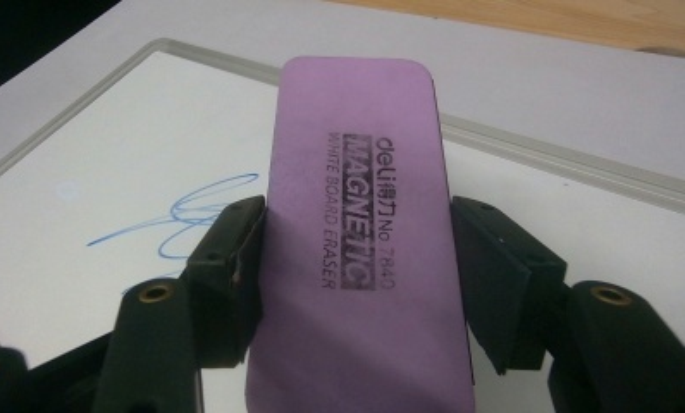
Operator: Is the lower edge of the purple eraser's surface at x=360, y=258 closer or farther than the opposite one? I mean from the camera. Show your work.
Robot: Normal (right, down, forward): (0.03, -0.42, -0.91)
Result: Closer.
